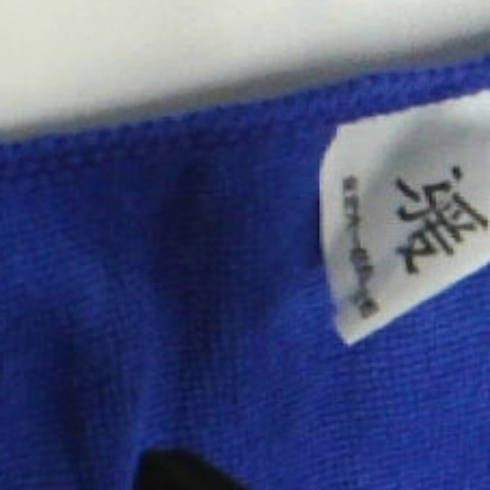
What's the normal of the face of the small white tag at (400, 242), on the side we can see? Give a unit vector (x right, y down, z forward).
x=-0.53, y=-0.45, z=-0.72
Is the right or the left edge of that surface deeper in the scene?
left
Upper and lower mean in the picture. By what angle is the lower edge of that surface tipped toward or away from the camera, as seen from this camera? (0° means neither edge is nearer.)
30° toward
